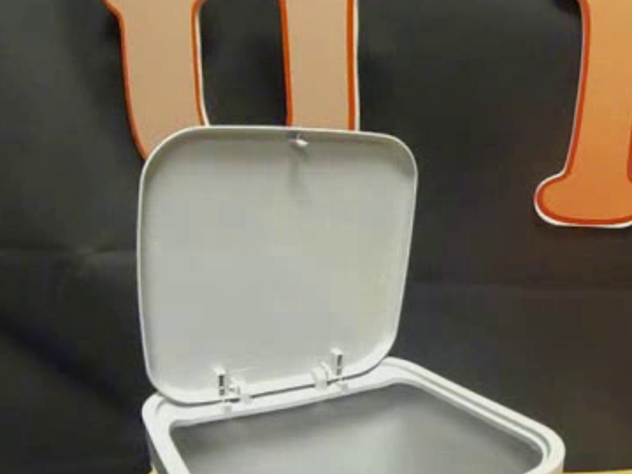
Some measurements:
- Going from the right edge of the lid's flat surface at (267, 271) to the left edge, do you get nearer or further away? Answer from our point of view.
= nearer
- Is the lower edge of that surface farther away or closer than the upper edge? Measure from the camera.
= farther away
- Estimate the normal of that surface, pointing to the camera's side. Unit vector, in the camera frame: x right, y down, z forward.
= [0.48, 0.24, -0.84]
